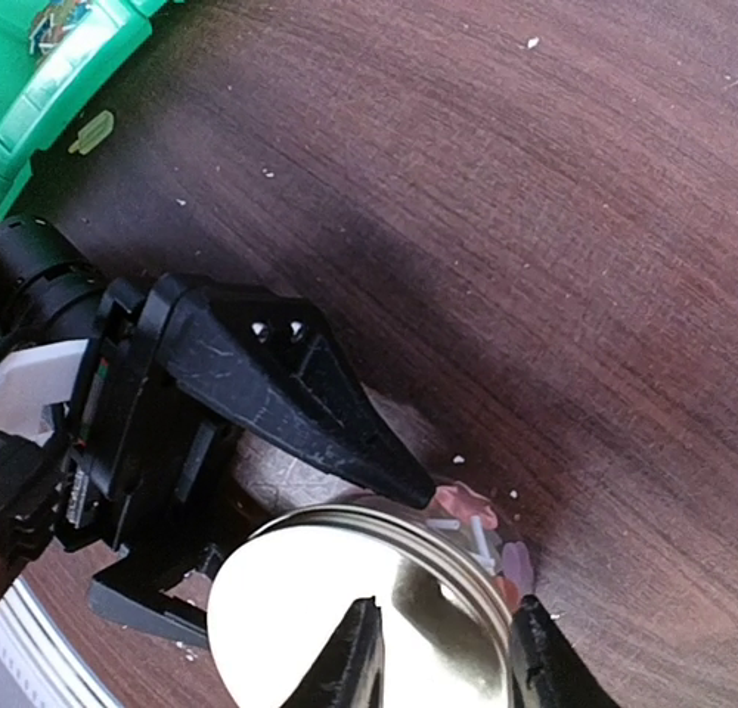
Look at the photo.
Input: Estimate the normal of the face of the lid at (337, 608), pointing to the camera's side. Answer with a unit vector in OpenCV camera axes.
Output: (-0.39, -0.03, -0.92)
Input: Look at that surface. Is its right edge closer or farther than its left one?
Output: Closer
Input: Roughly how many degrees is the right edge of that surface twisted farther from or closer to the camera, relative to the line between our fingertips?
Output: Closer to the camera by 15°
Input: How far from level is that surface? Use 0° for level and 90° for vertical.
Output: 2°
